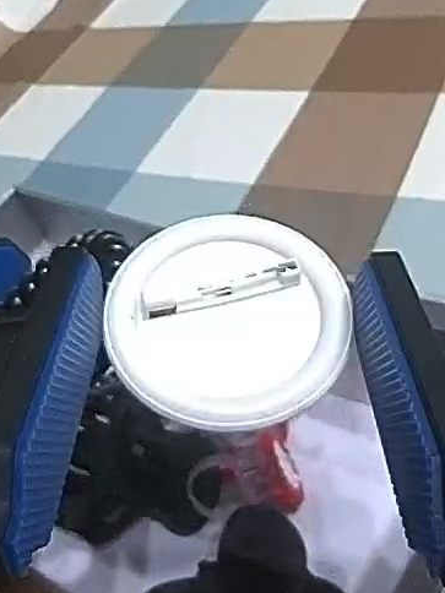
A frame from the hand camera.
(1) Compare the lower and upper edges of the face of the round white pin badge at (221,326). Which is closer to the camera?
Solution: The lower edge
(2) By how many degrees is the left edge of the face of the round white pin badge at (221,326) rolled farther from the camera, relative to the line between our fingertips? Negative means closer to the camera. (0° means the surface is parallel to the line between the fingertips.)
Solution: 1
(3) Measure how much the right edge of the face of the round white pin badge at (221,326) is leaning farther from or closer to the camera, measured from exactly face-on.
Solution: Closer to the camera by 1°
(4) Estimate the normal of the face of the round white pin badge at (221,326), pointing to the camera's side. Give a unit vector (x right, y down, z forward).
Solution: [-0.02, -0.45, -0.89]
